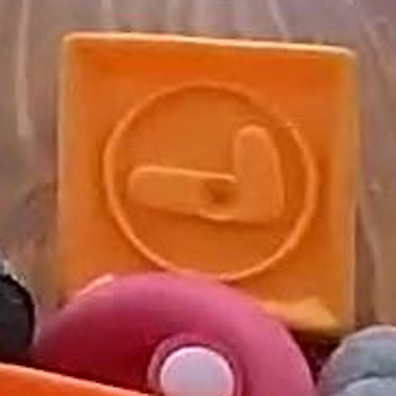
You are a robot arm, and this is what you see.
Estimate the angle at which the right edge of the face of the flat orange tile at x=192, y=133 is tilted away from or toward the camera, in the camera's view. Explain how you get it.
Normal (right, down, forward): (-0.11, -0.12, -0.99)
Result: toward by 7°

